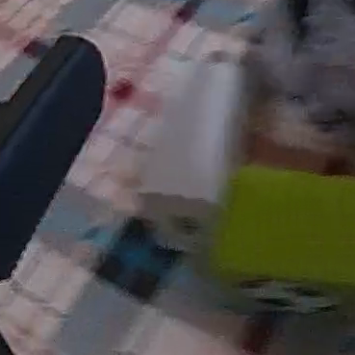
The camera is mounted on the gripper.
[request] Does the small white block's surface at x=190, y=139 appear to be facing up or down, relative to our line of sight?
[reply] Up
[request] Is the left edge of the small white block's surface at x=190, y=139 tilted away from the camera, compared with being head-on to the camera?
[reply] Yes
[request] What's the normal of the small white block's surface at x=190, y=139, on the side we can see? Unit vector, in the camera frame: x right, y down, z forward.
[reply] x=-0.20, y=-0.50, z=-0.84
